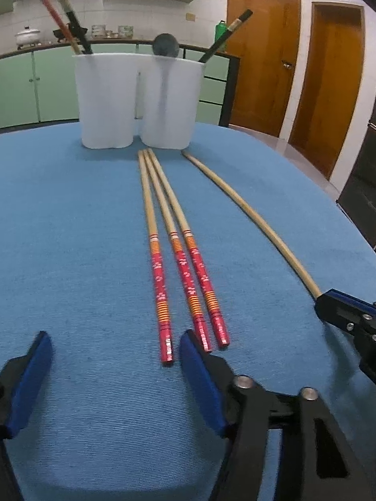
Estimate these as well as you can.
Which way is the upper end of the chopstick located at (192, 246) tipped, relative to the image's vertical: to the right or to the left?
left
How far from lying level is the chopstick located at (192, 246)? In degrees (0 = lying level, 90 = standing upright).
0 degrees
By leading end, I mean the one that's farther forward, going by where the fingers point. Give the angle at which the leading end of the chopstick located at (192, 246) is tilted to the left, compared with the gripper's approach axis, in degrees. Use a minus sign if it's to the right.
5
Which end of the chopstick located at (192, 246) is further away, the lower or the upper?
upper
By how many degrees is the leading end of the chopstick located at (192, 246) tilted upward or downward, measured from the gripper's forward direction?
36 degrees up
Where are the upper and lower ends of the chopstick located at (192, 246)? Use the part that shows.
(149, 149) and (224, 347)
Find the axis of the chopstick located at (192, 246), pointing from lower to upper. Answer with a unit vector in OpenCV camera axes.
[-0.26, -0.73, 0.63]
